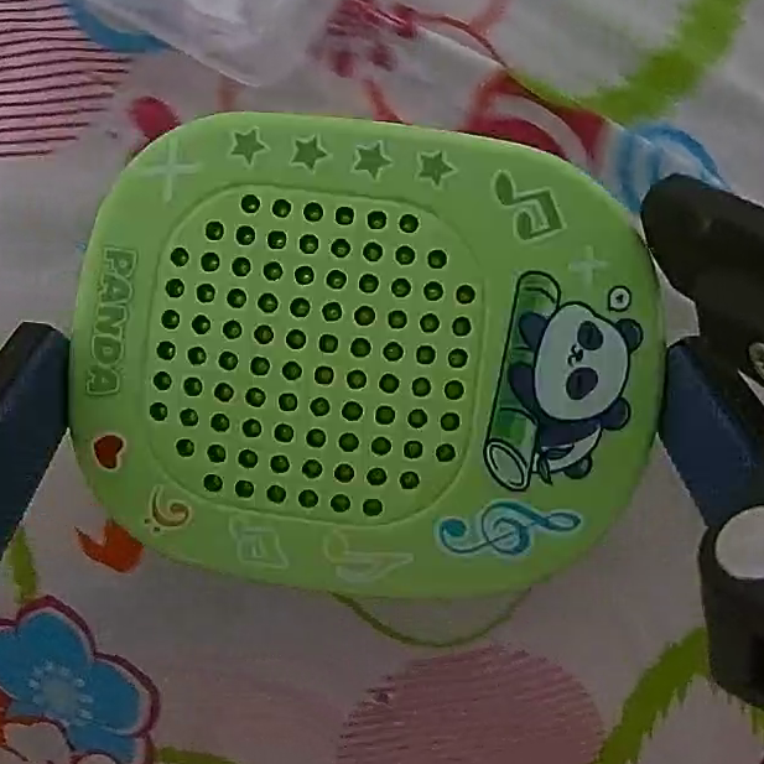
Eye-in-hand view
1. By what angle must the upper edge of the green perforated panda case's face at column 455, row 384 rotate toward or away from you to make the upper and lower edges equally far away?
turn it away from me by 2 degrees
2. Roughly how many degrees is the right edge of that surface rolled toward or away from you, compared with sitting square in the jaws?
toward me by 2 degrees
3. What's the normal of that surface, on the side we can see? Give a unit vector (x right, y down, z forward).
(0.01, 0.04, -1.00)
